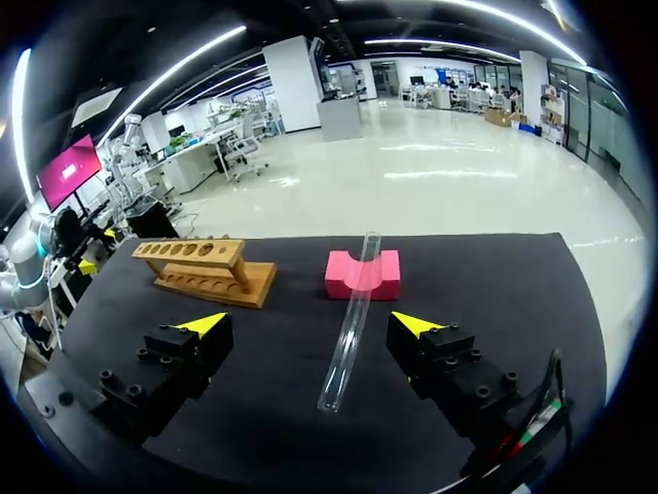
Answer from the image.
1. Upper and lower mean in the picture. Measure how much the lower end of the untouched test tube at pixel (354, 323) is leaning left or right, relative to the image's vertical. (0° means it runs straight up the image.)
16° left
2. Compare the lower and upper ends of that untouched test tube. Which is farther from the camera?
upper
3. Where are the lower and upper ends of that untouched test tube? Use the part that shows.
(325, 411) and (376, 232)
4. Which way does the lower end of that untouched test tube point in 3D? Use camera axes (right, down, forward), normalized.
x=-0.29, y=0.83, z=-0.49
